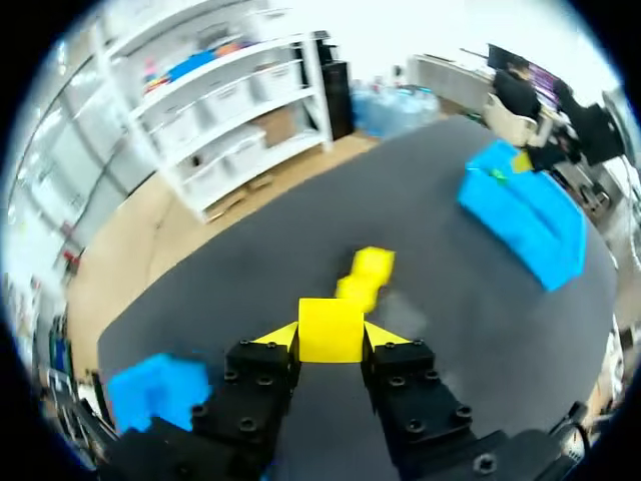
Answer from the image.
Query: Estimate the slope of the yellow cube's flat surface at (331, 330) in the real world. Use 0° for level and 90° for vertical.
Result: 15°
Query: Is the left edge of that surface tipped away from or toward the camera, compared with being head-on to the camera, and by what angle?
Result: 1° away
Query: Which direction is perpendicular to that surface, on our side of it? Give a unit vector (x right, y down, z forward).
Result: x=-0.07, y=-0.31, z=-0.95
